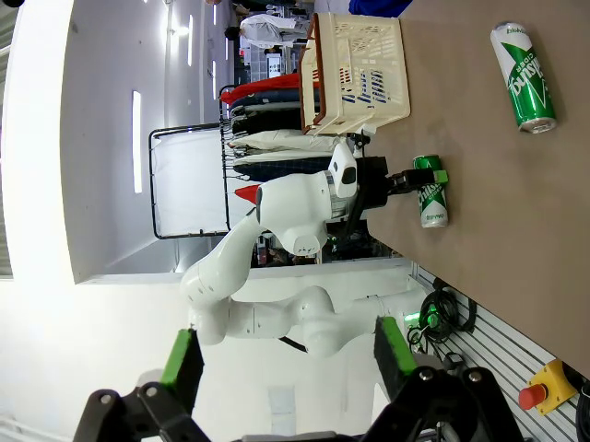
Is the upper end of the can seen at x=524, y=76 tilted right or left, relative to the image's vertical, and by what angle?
17 deg left
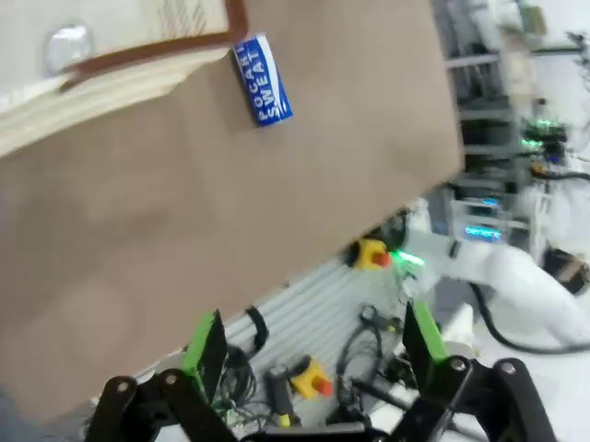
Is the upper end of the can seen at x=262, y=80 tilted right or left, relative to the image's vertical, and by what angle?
17 deg left
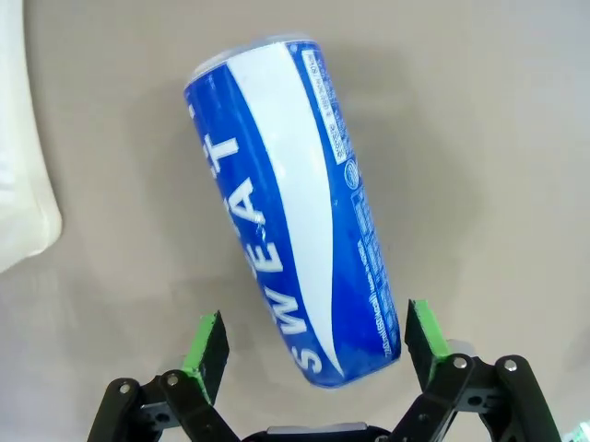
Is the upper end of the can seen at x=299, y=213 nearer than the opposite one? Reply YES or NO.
YES
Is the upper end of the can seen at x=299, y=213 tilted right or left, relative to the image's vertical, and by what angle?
19 deg left
